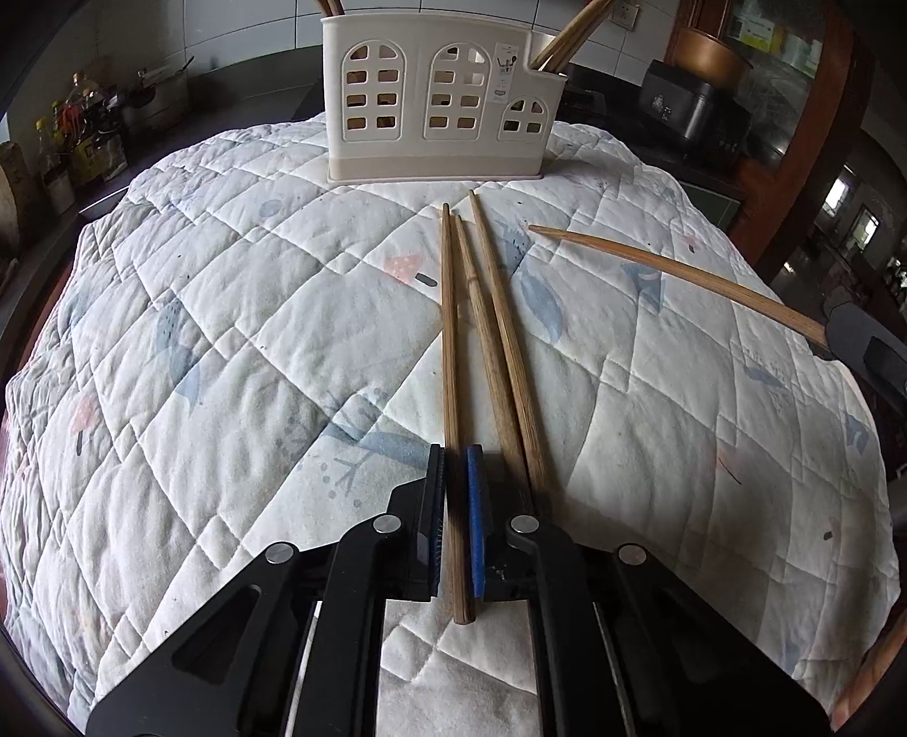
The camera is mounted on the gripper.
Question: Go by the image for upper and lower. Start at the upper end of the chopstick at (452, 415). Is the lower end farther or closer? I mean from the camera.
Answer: closer

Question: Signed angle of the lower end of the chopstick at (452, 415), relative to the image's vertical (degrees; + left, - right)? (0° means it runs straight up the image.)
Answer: -2

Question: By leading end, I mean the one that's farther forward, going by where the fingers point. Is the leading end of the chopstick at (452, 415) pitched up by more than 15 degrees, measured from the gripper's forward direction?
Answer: yes

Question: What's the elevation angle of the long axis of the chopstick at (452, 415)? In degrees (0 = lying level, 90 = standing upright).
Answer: 1 degree

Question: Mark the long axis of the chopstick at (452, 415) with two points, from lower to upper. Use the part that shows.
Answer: (460, 624) and (445, 203)

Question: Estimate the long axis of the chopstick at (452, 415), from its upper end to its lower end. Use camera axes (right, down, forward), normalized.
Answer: x=0.03, y=0.82, z=-0.57

